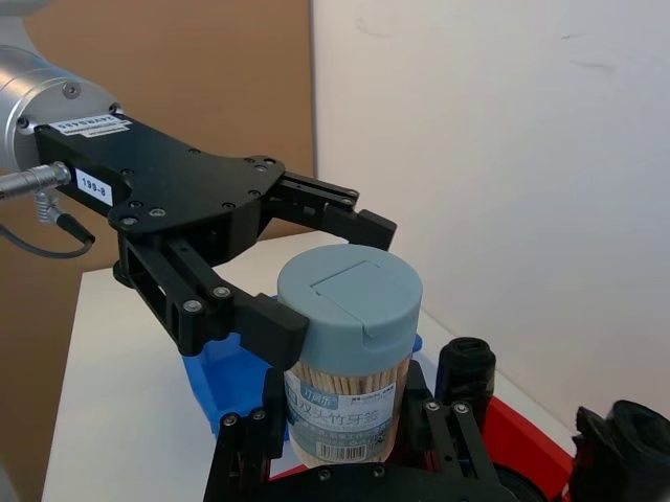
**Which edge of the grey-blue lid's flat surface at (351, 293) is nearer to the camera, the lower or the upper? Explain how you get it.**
Normal (right, down, forward): x=0.06, y=-0.84, z=-0.55
Result: The lower edge

